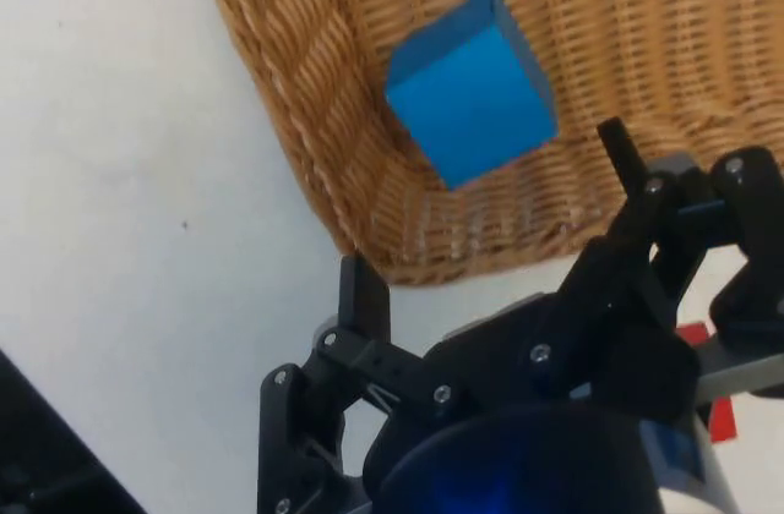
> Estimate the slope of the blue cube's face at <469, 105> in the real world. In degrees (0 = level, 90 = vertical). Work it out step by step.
Normal (right, down, forward): (-0.08, 0.58, -0.81)
Up: (-0.12, 0.57, -0.81)
Result: 3°
